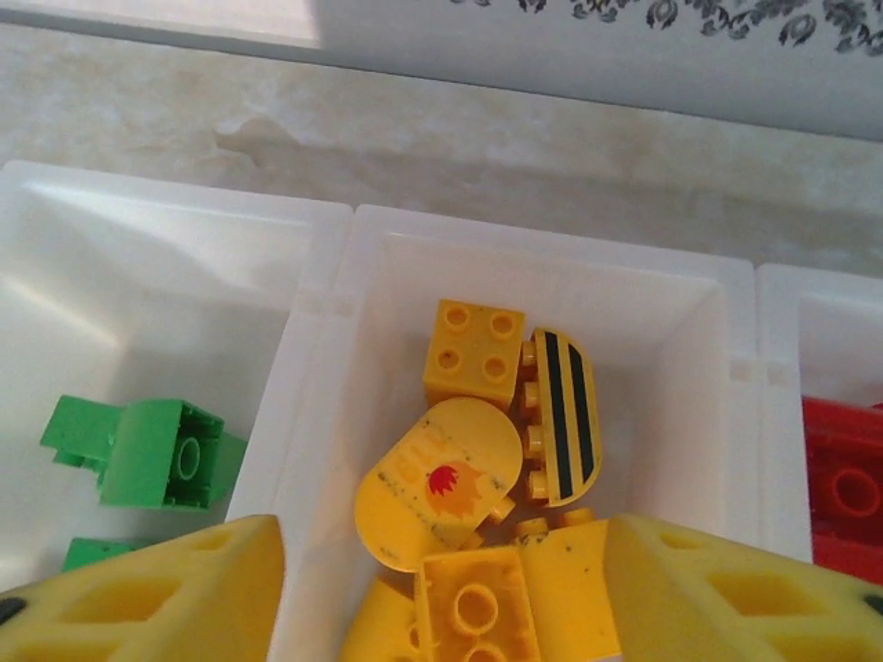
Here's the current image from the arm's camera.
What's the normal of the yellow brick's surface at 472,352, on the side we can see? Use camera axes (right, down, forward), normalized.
(0.02, -0.28, -0.96)
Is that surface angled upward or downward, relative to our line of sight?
Upward.
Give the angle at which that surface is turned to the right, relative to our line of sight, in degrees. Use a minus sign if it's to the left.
5
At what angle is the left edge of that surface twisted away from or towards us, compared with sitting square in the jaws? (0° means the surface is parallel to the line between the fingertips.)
1° towards us.
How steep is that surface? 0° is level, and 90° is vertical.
7°.
